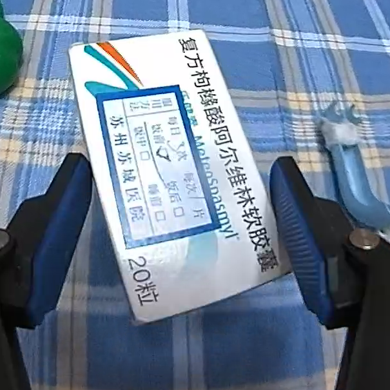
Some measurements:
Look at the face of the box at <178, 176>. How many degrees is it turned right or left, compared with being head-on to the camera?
right by 13 degrees
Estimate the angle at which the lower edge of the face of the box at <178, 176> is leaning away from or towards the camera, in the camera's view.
towards by 16 degrees
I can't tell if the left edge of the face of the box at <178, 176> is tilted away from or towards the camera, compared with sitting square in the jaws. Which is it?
towards
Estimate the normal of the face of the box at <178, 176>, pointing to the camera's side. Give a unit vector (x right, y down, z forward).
[0.25, -0.22, -0.94]
